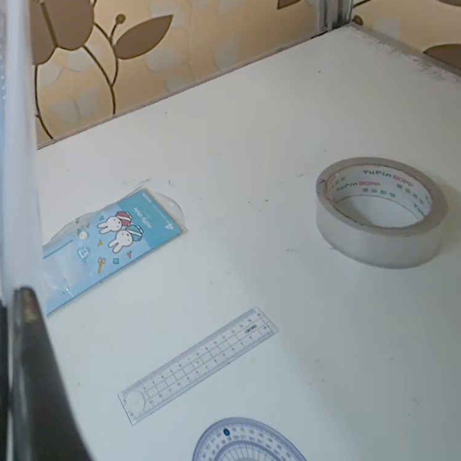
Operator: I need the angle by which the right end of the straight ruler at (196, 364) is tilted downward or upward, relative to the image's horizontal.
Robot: 33 deg up.
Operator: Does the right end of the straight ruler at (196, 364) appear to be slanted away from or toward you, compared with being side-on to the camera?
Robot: Away.
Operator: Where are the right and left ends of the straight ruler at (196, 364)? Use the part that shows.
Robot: (267, 317) and (125, 411)
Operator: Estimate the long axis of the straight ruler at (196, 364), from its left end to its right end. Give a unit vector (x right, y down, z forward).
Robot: x=0.77, y=-0.53, z=0.36
